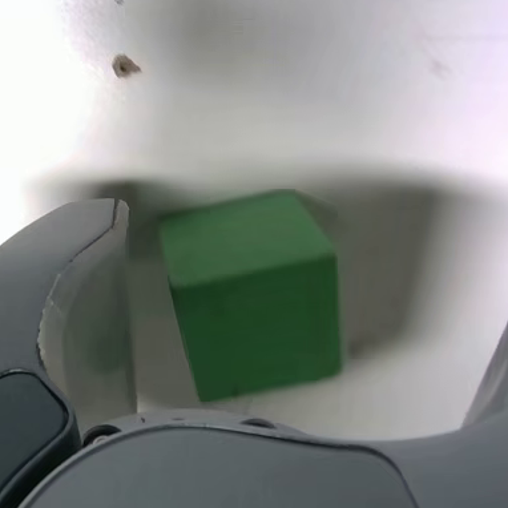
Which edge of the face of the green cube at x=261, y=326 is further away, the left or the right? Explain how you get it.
Normal (right, down, forward): (0.24, 0.47, -0.85)
Result: The right edge

